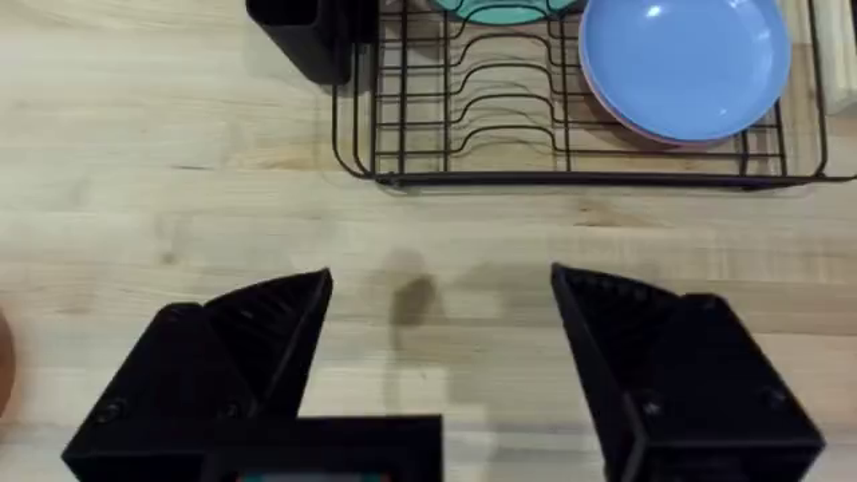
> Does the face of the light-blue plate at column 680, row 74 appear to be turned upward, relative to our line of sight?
Yes
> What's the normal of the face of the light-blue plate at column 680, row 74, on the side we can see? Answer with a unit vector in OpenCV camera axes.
[-0.02, -0.26, -0.96]
